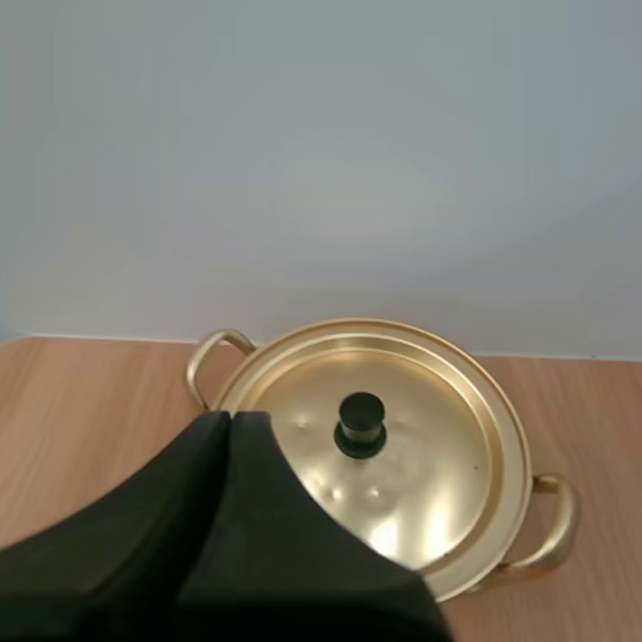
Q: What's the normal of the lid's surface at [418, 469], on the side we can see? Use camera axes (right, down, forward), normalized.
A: (0.01, -0.71, -0.71)
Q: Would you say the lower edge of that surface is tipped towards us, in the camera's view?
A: yep
